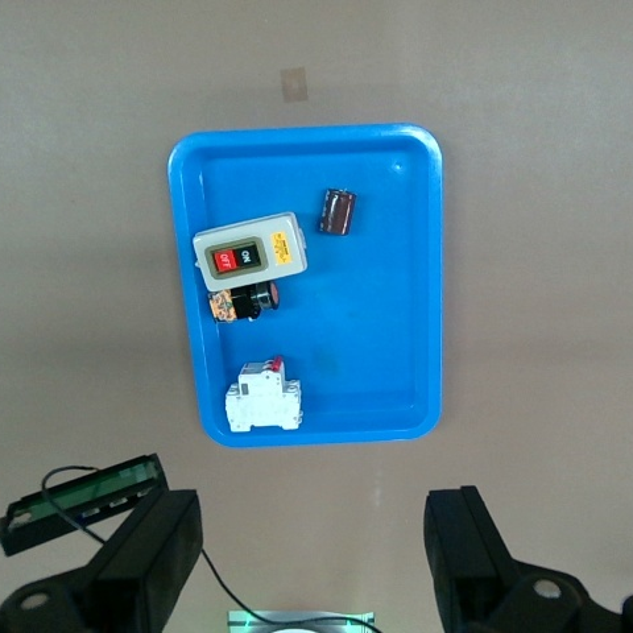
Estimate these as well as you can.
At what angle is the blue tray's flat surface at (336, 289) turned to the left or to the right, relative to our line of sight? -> 0°
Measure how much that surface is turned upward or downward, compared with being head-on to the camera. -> down by 13°
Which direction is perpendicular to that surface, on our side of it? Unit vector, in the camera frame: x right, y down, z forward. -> (-0.03, 0.28, -0.96)
